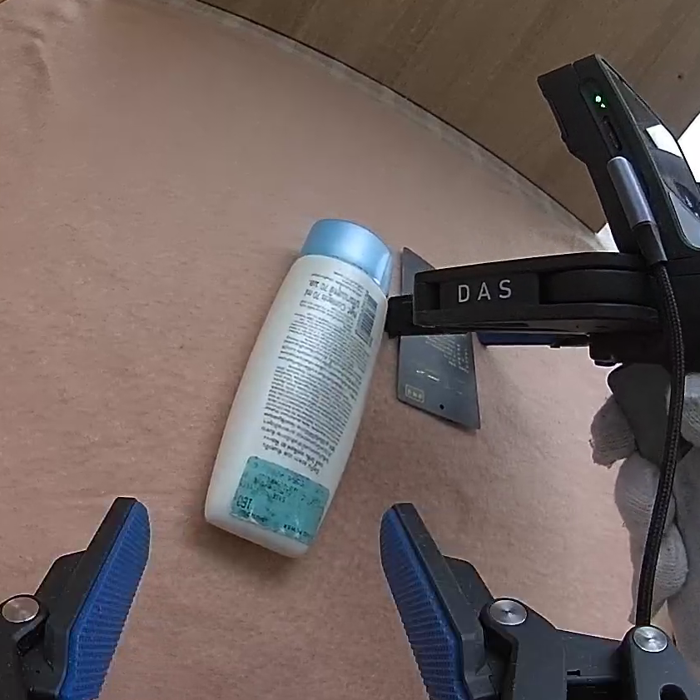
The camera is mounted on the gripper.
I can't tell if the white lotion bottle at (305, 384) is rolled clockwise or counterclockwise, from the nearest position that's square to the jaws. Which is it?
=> clockwise
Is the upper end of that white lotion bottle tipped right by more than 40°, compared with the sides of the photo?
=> no
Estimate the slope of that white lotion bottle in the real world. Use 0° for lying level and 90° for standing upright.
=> 5°
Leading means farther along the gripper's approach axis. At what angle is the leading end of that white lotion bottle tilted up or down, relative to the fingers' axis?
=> up by 43°
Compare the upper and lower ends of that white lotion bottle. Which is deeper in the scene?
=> upper
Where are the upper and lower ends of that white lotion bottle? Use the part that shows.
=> (358, 224) and (249, 542)
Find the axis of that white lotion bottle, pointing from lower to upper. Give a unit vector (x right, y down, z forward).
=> [0.23, -0.78, 0.58]
